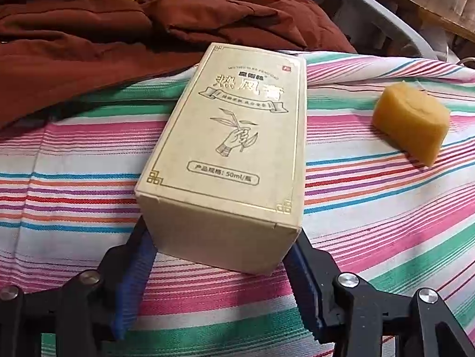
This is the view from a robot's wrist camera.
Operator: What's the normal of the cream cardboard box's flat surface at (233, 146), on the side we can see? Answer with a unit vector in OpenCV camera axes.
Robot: (0.09, -0.56, -0.83)
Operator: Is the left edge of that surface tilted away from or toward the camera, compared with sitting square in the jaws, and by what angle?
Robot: 1 degree toward
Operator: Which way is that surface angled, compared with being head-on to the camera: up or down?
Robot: up
